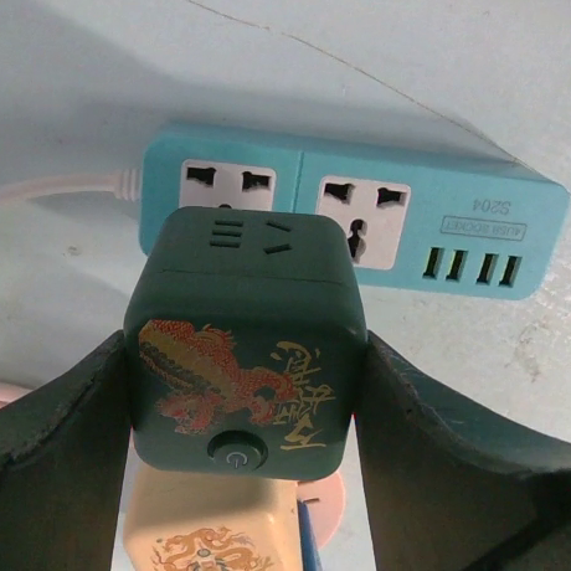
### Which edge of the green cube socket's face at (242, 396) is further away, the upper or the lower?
The lower edge.

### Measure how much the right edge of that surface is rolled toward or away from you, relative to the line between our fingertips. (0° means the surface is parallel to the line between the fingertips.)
3° toward me.

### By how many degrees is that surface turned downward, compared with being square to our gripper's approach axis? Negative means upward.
-22

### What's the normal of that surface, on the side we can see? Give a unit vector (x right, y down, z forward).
(0.01, 0.49, -0.87)

